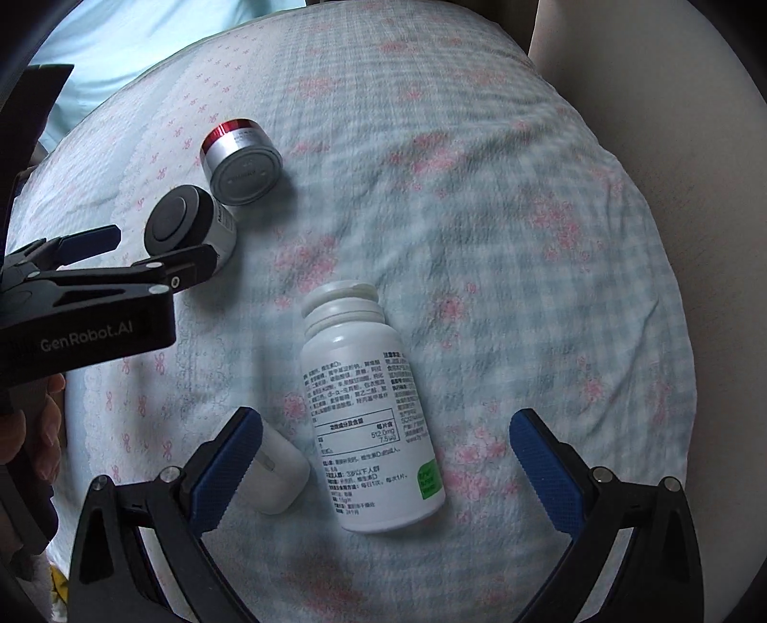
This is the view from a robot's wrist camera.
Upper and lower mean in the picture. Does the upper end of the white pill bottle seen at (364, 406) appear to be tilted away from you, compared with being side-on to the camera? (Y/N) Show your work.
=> Ends: upper (336, 281); lower (395, 529)
Axis, lower to upper (right, down, forward): [-0.24, -0.87, 0.42]
Result: Y
